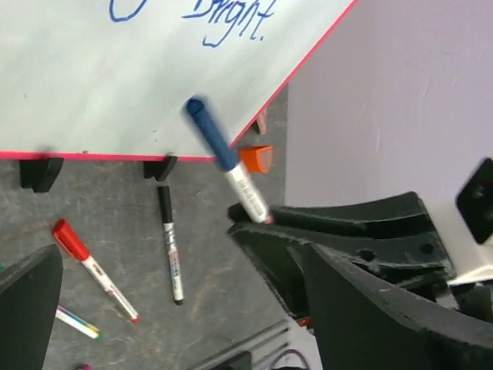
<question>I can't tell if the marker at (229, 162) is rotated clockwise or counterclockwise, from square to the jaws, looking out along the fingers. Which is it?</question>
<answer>Counterclockwise</answer>
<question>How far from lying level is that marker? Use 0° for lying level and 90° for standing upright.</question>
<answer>4°</answer>
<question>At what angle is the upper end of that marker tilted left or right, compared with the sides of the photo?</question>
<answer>31° left</answer>
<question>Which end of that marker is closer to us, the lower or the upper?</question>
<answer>Upper</answer>
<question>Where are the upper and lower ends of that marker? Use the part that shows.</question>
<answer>(190, 98) and (266, 225)</answer>
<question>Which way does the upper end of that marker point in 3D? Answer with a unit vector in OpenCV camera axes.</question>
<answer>[-0.38, -0.64, -0.67]</answer>
